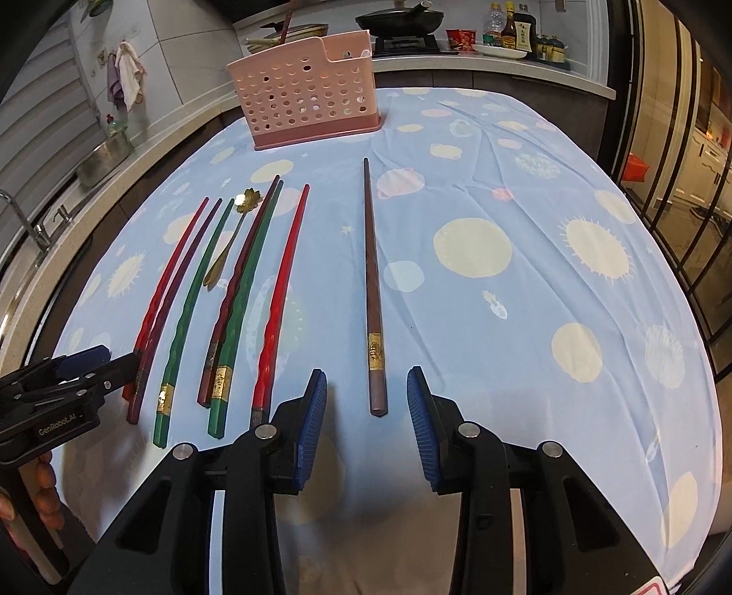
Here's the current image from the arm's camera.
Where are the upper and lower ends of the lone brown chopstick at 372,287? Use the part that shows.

366,158 and 378,417

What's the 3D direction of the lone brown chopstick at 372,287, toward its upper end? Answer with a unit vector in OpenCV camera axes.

(-0.02, -0.79, 0.62)

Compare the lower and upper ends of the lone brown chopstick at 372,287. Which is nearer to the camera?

Lower

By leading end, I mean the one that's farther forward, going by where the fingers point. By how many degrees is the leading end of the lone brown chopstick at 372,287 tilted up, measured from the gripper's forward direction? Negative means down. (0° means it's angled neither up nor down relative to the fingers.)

39

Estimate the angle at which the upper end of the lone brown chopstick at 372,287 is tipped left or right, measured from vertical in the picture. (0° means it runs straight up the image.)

Left by 3°

